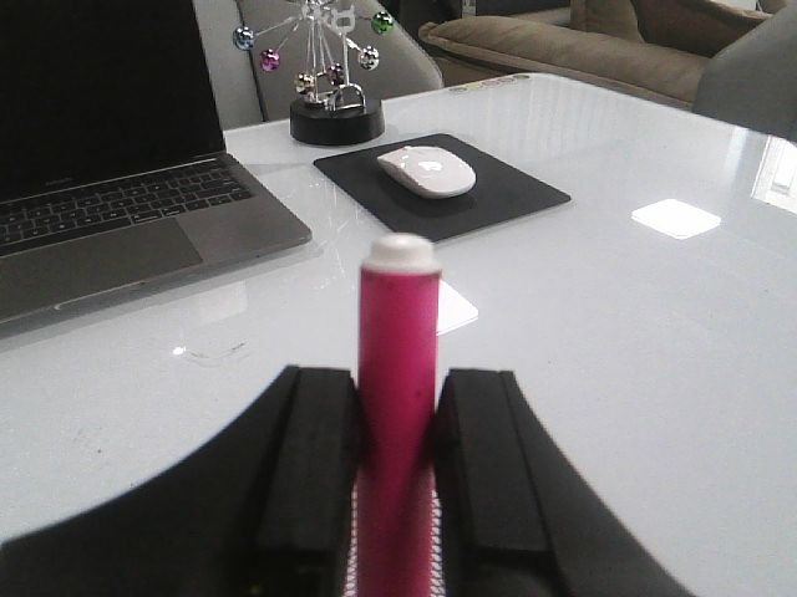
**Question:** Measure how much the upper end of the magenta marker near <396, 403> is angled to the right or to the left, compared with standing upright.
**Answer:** 0°

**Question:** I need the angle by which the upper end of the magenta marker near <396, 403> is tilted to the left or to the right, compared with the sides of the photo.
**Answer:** 0°

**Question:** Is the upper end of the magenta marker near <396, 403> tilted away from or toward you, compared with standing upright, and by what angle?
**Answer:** 19° away from me

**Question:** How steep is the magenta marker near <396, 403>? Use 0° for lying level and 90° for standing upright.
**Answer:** 71°

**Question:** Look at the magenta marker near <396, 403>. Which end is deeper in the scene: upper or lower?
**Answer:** the lower end

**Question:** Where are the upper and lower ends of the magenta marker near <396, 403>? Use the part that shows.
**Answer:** <397, 234> and <396, 596>

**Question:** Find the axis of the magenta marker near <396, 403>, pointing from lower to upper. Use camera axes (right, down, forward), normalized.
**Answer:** x=0.00, y=-0.96, z=-0.26

